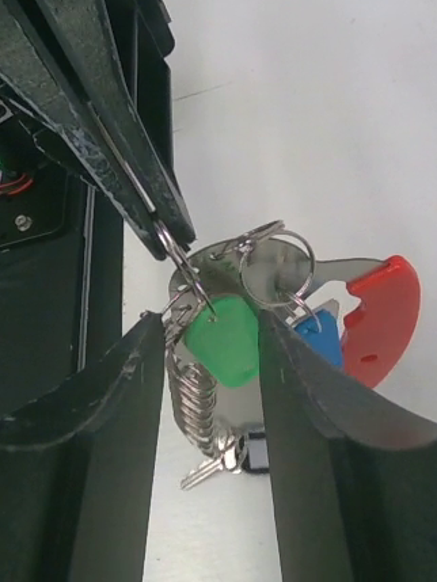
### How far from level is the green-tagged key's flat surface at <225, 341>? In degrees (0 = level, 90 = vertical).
56°

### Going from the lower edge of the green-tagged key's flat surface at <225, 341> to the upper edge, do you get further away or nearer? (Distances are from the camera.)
nearer

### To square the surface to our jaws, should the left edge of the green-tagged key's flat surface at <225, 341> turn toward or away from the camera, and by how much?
turn it away from the camera by 5°

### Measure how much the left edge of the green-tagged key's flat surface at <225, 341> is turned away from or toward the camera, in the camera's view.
toward by 6°

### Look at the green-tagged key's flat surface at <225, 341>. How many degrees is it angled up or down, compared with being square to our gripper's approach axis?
up by 30°

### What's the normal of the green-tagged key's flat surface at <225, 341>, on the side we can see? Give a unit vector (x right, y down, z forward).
[0.09, 0.39, -0.92]

